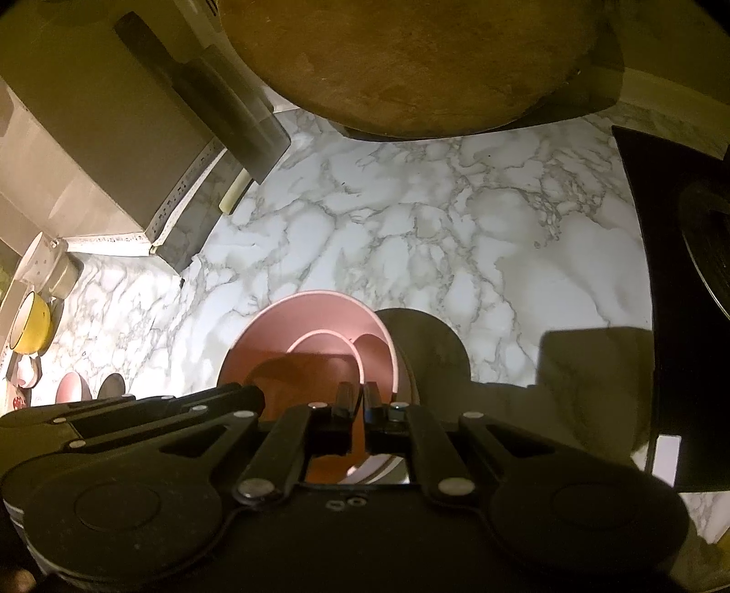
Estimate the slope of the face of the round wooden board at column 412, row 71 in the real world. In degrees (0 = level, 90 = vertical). 88 deg
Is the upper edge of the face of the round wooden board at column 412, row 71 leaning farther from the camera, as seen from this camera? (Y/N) N
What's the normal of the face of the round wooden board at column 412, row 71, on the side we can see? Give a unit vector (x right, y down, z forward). x=-0.04, y=0.89, z=-0.46
